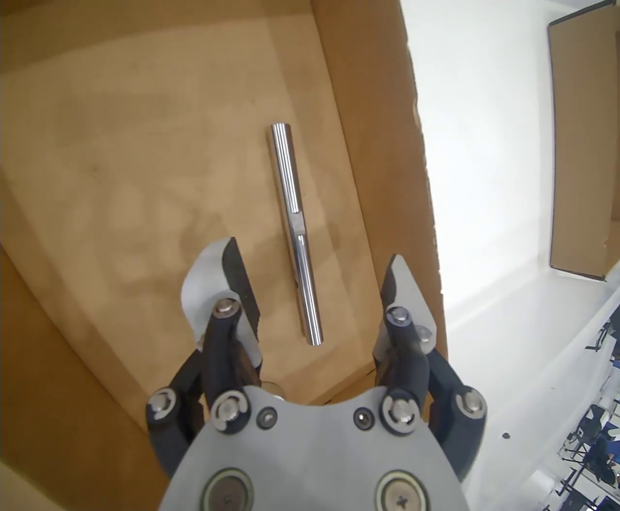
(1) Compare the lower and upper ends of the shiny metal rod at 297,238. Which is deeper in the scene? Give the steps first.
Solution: Ends: upper 277,123; lower 316,346
Axis, lower to upper (right, down, forward): x=-0.16, y=-0.95, z=-0.26
Result: lower
